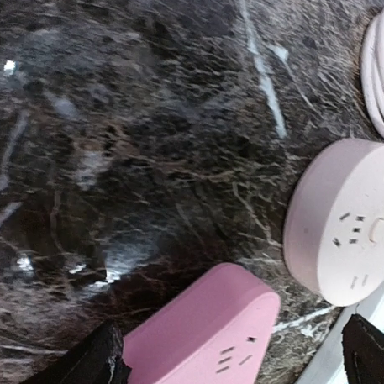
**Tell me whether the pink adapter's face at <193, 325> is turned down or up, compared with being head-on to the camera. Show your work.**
Normal (right, down, forward): (-0.29, -0.75, -0.59)
Result: Up

